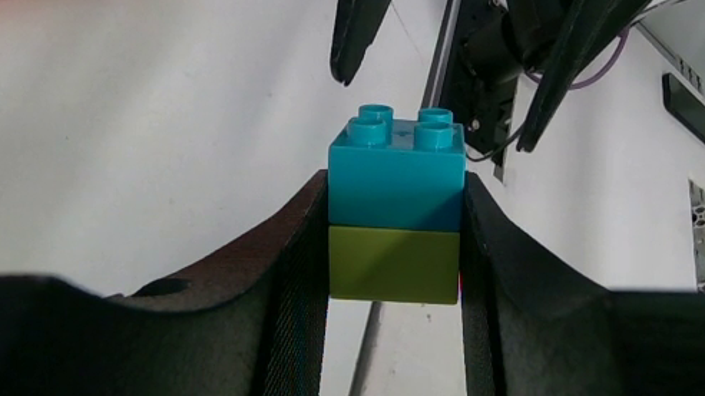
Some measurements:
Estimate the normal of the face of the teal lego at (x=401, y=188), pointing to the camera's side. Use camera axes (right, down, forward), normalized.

[-0.14, 0.35, -0.93]

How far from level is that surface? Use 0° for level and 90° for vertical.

53°

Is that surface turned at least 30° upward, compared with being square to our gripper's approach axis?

Yes

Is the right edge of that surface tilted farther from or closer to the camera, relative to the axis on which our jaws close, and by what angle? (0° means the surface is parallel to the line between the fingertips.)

Closer to the camera by 1°

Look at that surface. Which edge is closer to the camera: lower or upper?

The upper edge

